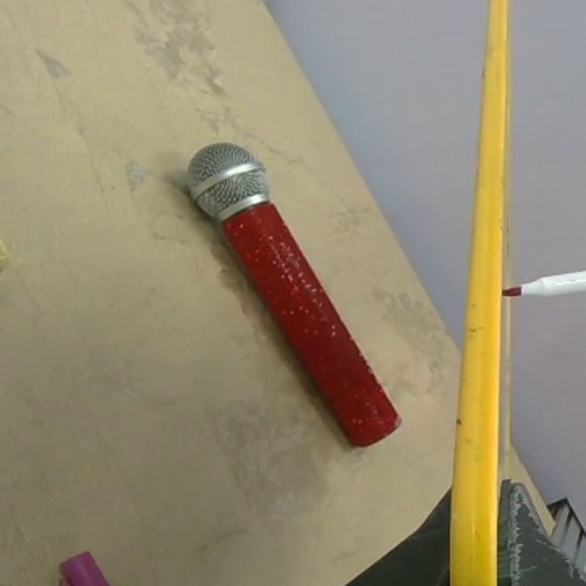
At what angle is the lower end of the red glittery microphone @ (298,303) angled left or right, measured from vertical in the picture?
32 degrees right
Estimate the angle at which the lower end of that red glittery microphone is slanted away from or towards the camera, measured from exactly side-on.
3 degrees towards the camera
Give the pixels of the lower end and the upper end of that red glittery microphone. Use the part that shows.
(382,438) and (204,148)
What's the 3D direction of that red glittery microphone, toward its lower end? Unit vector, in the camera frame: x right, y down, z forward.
[0.49, 0.87, -0.07]
